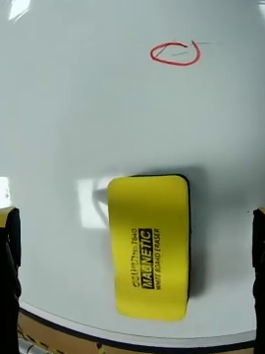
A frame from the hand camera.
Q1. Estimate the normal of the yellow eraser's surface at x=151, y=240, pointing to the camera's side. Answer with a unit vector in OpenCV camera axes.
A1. x=-0.33, y=0.05, z=-0.94

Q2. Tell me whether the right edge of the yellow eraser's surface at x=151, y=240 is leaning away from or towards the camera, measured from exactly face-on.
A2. Towards

